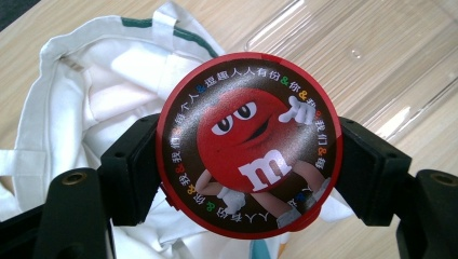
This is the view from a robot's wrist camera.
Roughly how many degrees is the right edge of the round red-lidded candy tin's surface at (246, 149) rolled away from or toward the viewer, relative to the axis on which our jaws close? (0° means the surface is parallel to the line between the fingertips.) 1 degree toward.
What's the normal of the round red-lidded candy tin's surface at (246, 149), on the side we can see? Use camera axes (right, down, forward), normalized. (-0.01, 0.00, -1.00)
